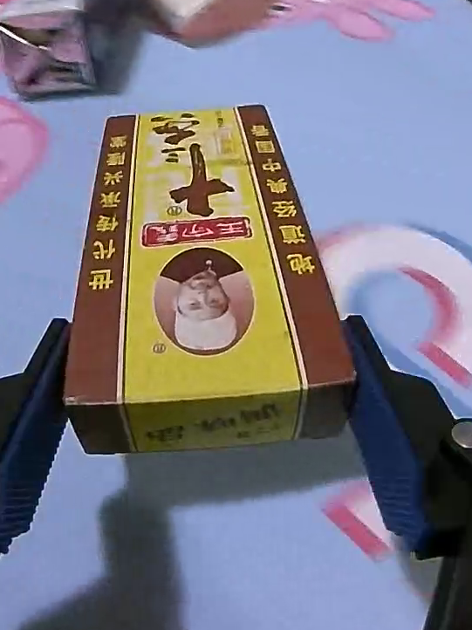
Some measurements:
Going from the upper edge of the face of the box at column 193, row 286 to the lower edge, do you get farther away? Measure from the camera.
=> No.
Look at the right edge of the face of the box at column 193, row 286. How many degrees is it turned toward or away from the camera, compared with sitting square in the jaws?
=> Toward by 3°.
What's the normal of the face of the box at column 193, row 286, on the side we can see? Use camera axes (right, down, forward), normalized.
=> (-0.01, -0.65, -0.76)
